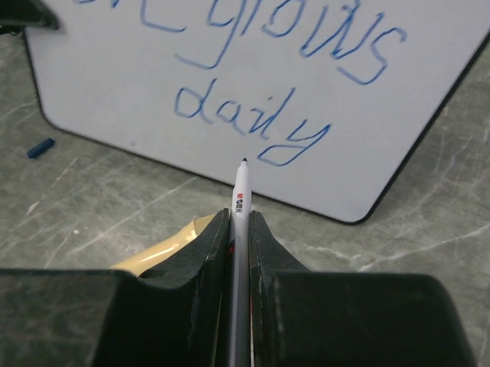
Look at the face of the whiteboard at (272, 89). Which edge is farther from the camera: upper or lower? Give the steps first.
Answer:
Normal (right, down, forward): (-0.29, 0.64, -0.71)
Result: Lower.
